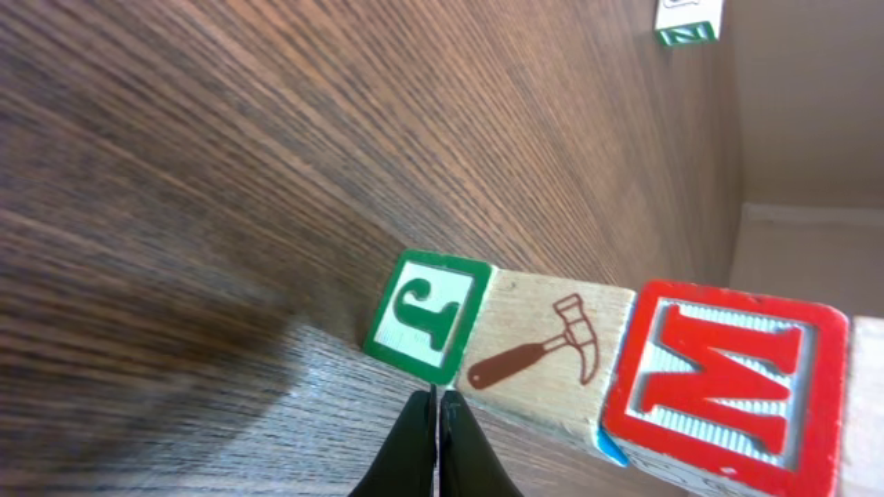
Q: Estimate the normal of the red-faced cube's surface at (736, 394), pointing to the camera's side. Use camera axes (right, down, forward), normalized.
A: x=-0.49, y=-0.49, z=-0.72
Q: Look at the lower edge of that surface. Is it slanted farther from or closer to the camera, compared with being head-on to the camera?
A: closer to the camera
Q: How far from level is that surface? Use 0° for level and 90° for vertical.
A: 89°
